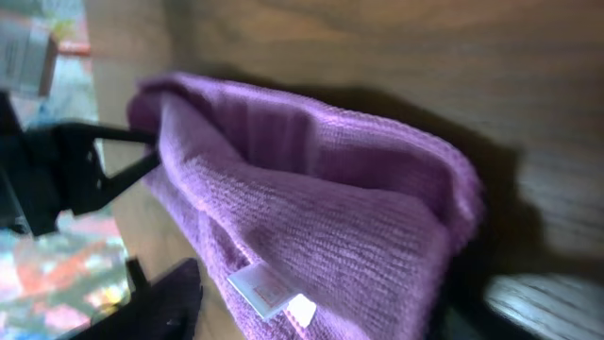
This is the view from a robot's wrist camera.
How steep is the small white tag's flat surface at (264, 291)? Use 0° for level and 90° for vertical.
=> 70°
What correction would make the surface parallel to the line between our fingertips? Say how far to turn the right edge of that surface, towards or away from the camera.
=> turn it away from the camera by 4°
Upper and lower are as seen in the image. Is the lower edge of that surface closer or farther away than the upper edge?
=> closer
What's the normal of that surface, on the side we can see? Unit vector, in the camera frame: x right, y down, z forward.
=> [-0.07, -0.74, -0.67]
